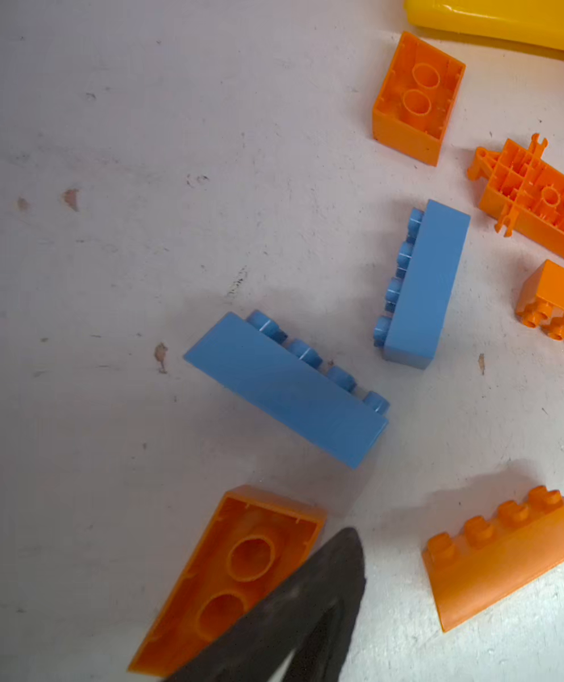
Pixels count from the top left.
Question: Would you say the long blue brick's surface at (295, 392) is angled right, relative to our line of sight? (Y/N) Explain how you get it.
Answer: Normal (right, down, forward): x=-0.19, y=-0.19, z=-0.96
Result: N

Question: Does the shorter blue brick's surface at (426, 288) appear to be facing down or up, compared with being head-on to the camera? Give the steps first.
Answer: Normal (right, down, forward): x=-0.18, y=-0.19, z=-0.96
Result: Up

